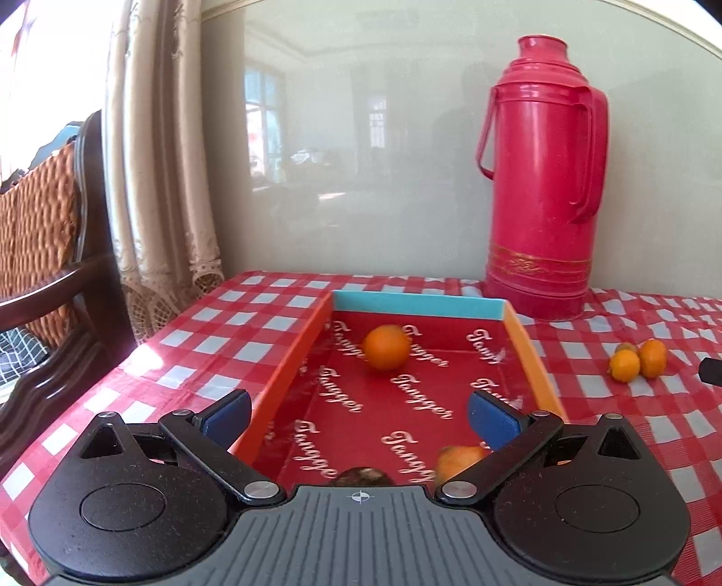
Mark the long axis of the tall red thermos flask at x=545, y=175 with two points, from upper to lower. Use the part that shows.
x=535, y=35 and x=532, y=317

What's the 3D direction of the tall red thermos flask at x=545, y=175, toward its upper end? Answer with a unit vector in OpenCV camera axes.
x=-0.06, y=-0.93, z=-0.37

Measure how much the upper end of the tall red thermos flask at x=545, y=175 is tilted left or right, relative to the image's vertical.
Right by 1°.

